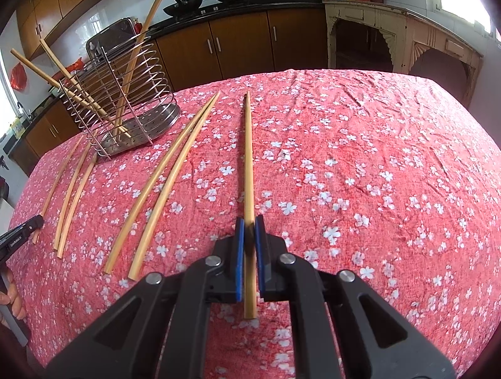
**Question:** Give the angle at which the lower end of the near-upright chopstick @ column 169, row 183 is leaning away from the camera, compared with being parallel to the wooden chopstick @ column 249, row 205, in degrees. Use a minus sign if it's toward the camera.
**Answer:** 8

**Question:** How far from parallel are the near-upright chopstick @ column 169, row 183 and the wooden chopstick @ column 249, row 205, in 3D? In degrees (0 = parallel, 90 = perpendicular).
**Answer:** 10°

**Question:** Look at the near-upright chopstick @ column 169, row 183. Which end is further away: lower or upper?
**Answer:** the upper end

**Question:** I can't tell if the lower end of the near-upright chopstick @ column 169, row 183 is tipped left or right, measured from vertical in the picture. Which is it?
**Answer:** left

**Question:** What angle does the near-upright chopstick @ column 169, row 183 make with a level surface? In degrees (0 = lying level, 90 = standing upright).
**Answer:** 1°

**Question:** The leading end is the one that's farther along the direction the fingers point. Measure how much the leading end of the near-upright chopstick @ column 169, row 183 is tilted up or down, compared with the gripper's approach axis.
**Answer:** 38° up

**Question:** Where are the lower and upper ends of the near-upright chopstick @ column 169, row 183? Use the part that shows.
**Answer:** column 132, row 279 and column 219, row 91

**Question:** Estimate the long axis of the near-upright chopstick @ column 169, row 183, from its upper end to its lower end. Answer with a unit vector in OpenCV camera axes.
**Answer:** [-0.16, 0.82, -0.55]

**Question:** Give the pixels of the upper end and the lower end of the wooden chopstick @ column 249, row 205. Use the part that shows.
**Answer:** column 248, row 91 and column 250, row 318

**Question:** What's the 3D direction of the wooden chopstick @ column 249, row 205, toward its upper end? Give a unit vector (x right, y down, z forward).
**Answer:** [-0.01, -0.80, 0.60]

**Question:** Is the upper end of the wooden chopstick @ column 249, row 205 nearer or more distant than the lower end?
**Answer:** more distant

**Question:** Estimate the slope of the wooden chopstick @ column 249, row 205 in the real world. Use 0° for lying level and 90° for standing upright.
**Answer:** 0°

